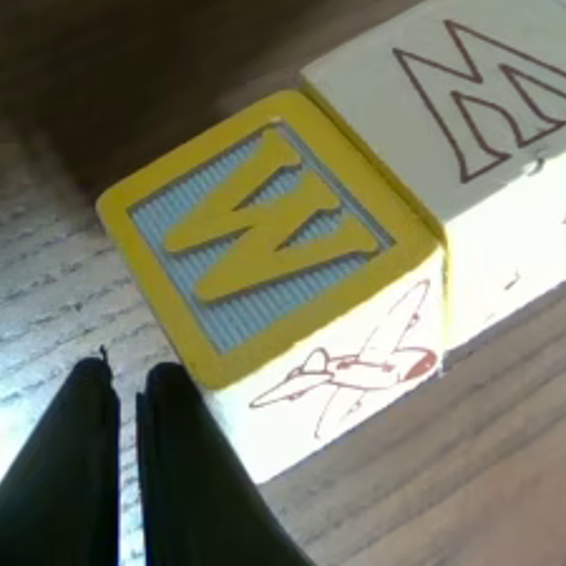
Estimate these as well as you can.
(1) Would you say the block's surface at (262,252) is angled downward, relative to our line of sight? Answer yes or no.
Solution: no
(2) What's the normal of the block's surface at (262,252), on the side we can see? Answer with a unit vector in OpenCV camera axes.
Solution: [-0.08, -0.40, -0.91]
